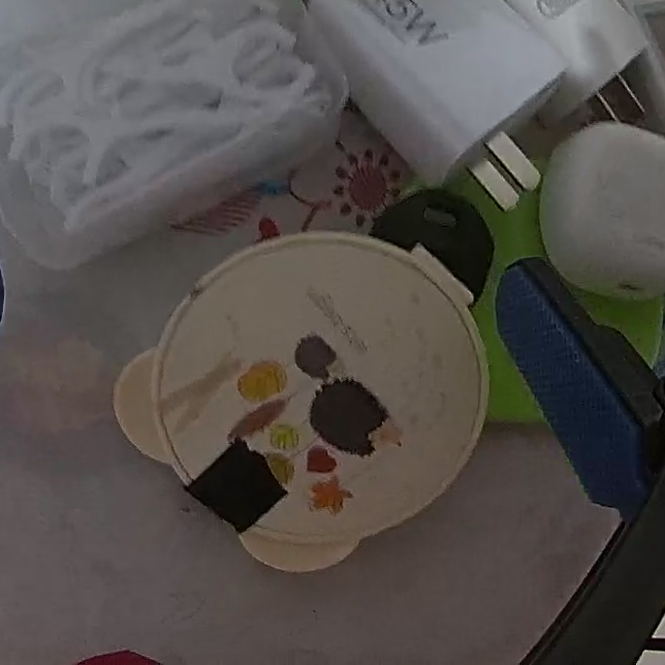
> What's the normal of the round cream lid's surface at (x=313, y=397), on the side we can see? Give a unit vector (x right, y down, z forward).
x=0.11, y=0.08, z=-0.99
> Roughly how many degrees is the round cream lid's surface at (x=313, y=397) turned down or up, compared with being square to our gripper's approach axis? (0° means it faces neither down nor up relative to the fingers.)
Up by 35 degrees.
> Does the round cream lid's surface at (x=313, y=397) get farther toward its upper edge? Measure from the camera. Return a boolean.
False
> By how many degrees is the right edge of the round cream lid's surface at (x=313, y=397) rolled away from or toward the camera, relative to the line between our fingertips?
Toward the camera by 3 degrees.
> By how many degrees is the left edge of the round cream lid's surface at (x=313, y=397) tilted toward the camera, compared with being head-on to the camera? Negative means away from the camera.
5
